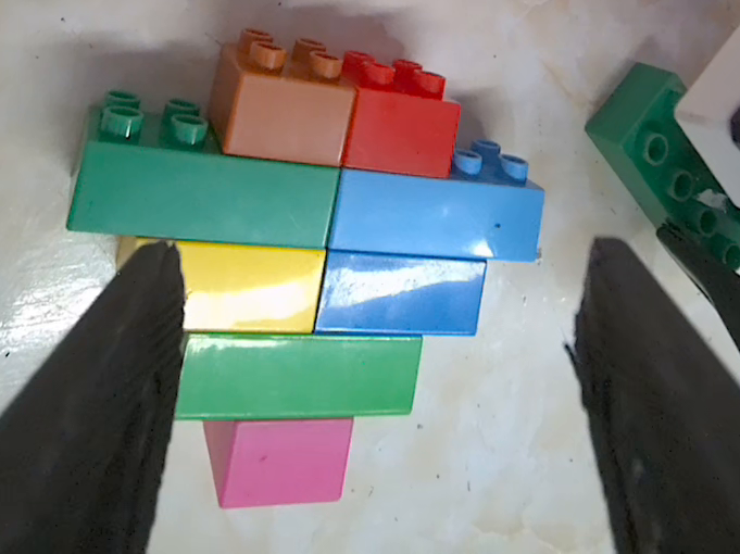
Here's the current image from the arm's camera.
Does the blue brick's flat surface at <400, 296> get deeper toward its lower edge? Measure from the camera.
Yes
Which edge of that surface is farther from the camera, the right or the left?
The right edge
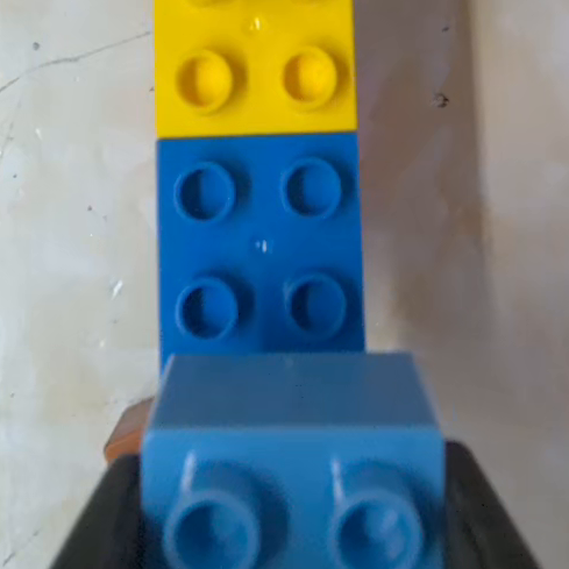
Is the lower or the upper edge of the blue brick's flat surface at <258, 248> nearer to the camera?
The upper edge
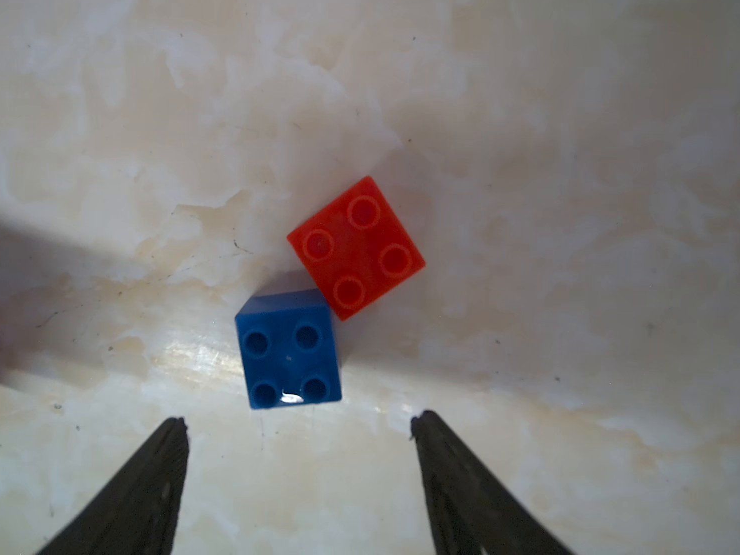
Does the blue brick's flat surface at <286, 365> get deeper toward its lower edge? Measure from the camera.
Yes
